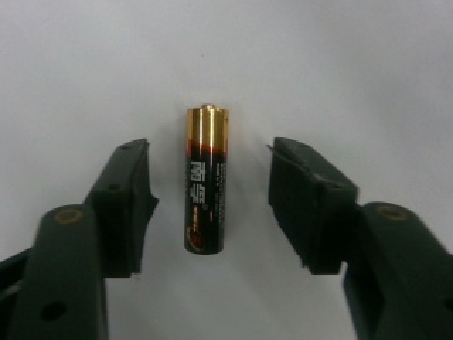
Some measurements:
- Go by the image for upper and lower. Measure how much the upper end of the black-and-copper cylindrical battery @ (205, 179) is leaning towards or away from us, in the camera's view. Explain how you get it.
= Ends: upper (205, 105); lower (205, 254)
Axis, lower to upper (right, down, forward): x=0.01, y=-0.99, z=-0.13
Result: towards by 10°
